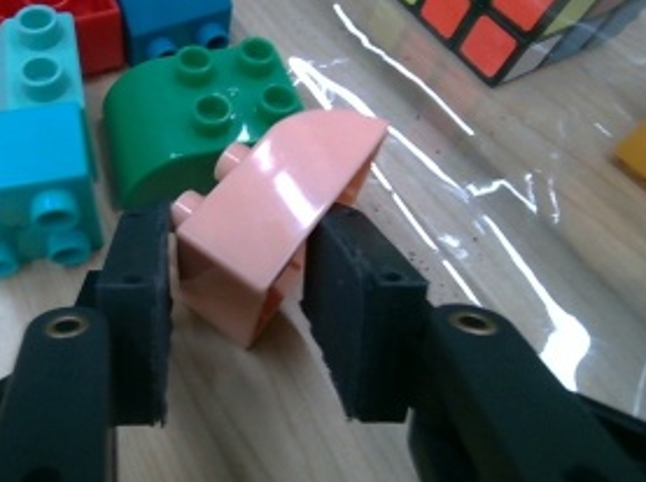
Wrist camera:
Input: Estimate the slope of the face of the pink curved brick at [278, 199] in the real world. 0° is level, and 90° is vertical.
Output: 2 deg.
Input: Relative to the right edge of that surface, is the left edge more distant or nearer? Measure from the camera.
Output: Nearer.
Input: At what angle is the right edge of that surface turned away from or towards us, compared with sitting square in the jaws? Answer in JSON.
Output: {"direction": "none", "degrees": 0}
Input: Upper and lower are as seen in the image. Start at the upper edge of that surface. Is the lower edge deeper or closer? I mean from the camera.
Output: Closer.
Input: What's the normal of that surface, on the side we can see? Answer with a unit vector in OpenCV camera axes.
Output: [0.22, -0.44, -0.87]
